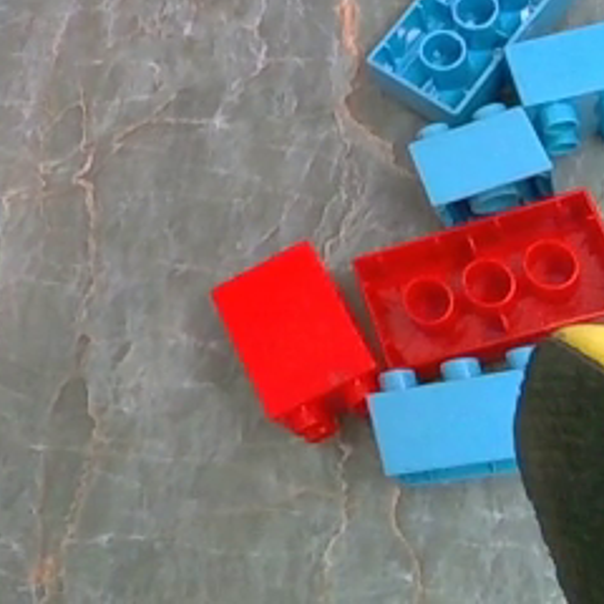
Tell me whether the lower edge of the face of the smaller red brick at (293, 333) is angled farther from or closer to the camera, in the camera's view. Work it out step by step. Normal (right, down, forward): (-0.21, -0.21, -0.95)
Result: closer
